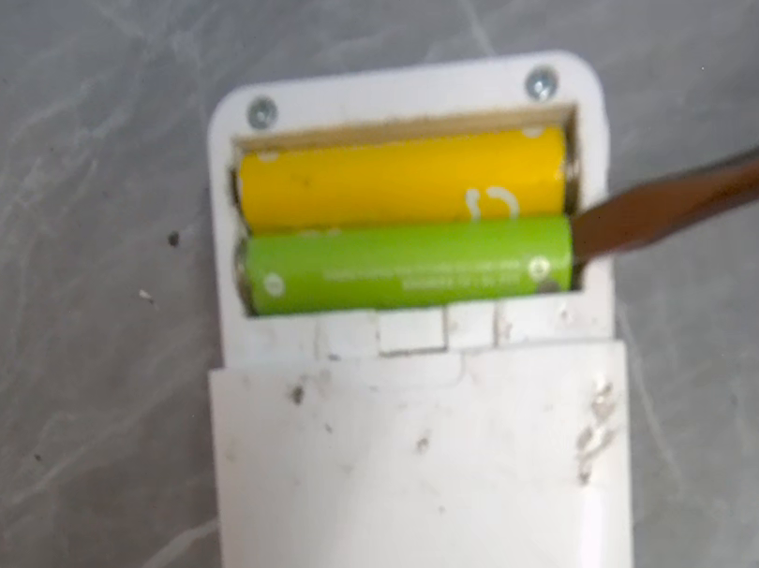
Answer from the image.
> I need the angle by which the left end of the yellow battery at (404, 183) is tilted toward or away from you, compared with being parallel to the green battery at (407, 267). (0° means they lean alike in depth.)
0°.
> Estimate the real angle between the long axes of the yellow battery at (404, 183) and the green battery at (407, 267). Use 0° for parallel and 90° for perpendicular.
0°.
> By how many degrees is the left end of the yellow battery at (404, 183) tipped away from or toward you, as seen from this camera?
7° away.
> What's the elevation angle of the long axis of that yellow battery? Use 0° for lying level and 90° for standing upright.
8°.
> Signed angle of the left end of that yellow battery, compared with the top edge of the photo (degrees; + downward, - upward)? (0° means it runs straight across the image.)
6
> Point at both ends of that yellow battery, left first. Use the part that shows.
(239, 200) and (566, 167)
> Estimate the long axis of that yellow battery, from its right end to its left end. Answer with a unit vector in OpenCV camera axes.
x=-0.98, y=0.10, z=0.16
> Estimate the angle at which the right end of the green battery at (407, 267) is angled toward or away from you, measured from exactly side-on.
6° toward.
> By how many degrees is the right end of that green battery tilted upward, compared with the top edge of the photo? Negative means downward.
5
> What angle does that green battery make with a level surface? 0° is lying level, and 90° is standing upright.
8°.
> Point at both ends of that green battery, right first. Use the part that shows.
(571, 252) and (242, 282)
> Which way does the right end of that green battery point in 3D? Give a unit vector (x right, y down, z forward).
x=0.98, y=-0.10, z=-0.15
